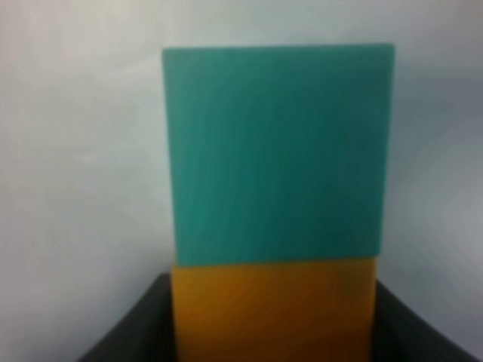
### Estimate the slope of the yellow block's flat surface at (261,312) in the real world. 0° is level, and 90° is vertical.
2°

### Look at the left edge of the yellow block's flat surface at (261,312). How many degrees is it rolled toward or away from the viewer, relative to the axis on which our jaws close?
toward the viewer by 4°

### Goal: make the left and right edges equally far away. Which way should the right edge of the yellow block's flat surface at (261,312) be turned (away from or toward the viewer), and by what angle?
turn it toward the viewer by 9°

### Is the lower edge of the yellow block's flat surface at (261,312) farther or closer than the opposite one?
farther

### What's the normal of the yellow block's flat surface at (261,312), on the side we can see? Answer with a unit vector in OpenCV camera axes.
x=0.10, y=0.22, z=-0.97

